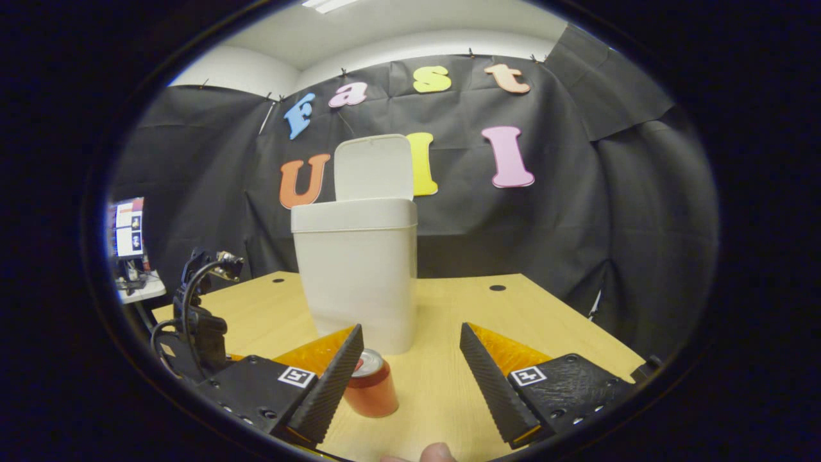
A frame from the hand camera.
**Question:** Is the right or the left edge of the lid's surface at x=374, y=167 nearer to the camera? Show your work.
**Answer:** Normal (right, down, forward): (-0.14, 0.10, -0.99)
Result: The right edge.

